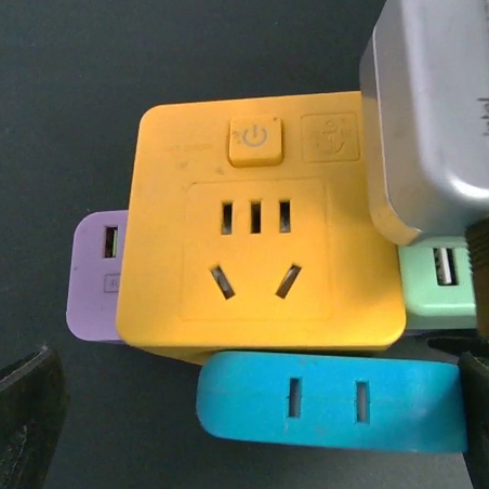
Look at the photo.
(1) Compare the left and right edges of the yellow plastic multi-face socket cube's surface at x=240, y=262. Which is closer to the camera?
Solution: Right.
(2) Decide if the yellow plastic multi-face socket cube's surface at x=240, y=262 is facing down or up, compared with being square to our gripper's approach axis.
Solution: Up.
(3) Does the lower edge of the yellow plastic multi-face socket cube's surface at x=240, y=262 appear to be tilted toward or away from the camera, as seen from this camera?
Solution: Toward.
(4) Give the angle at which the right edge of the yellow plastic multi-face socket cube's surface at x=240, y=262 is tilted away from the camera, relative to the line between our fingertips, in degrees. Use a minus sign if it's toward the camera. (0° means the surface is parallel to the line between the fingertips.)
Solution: -7
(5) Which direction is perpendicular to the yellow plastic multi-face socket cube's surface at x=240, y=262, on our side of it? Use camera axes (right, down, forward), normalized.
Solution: [-0.15, -0.28, -0.95]
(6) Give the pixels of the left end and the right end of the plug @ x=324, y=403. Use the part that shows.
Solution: x=196, y=395 and x=463, y=410
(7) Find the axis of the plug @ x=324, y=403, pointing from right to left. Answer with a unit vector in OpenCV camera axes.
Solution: [-1.00, -0.04, 0.07]
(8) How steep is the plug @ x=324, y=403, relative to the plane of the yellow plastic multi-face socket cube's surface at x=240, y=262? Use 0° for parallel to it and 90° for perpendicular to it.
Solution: 6°.
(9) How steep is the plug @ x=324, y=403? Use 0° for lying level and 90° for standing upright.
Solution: 5°.
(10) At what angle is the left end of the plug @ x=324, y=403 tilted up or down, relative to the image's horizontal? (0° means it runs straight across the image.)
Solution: 3° up.
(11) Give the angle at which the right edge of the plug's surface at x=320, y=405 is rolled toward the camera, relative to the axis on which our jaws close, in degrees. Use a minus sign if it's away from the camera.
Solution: 1
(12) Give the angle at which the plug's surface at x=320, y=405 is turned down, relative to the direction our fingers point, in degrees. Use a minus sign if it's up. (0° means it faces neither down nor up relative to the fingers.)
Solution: -40
